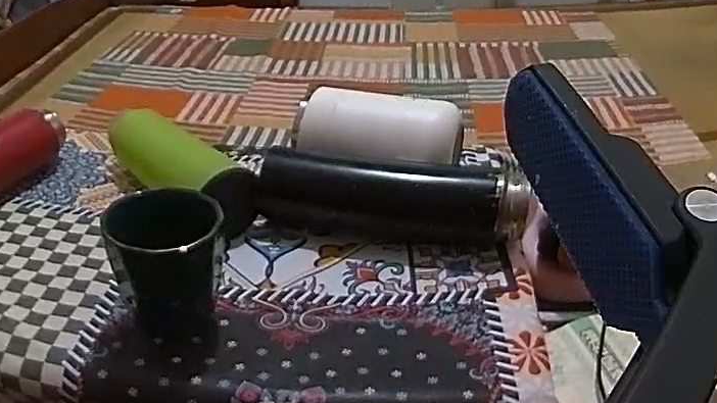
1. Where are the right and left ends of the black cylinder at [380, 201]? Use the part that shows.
[505, 209] and [256, 184]
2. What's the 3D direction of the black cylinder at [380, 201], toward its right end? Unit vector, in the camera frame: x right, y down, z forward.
(0.98, 0.13, -0.18)
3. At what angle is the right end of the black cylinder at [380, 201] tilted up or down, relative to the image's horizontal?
6 degrees down
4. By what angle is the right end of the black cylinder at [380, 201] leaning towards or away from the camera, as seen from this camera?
8 degrees towards
